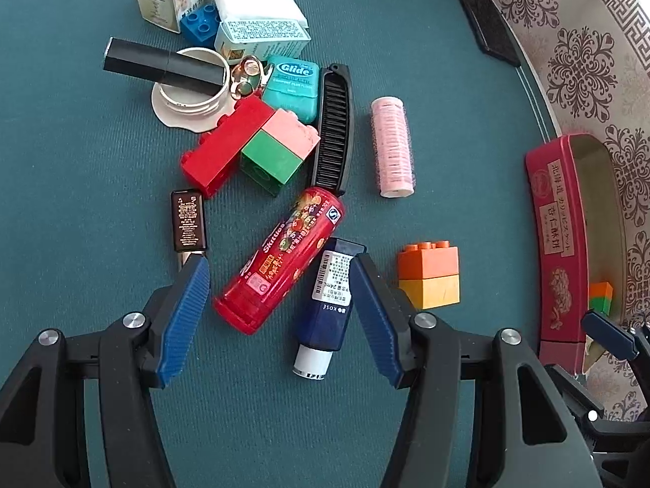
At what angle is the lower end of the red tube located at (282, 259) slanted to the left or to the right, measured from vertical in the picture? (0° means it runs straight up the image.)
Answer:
39 degrees left
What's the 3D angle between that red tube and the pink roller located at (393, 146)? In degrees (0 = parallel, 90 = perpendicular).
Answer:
37 degrees
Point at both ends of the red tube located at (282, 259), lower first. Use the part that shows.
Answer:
(229, 323) and (332, 194)
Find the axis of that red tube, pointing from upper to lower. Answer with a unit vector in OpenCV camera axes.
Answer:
(-0.58, 0.78, -0.22)
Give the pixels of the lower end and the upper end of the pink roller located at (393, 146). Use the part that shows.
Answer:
(397, 197) and (386, 96)
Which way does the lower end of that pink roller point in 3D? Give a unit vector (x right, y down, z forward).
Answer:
(0.00, 1.00, -0.09)
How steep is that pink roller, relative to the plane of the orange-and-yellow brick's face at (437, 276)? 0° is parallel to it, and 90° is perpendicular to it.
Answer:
0 degrees
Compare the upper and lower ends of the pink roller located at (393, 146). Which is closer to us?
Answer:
lower
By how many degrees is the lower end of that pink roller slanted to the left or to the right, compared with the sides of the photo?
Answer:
6 degrees right
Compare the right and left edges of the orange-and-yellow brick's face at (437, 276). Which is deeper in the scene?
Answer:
right
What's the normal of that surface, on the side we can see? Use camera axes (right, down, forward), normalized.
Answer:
(0.28, -0.09, -0.96)
